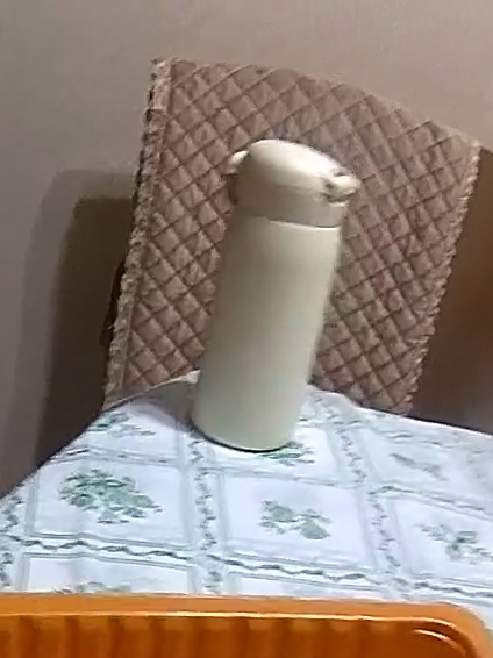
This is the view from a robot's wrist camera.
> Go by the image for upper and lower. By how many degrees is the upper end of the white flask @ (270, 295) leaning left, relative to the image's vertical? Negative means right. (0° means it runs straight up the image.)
-12
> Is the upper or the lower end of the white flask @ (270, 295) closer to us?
The upper end.
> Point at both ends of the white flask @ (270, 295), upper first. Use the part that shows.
(300, 144) and (238, 448)
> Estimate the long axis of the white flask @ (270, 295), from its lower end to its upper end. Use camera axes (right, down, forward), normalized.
[0.19, -0.92, -0.34]
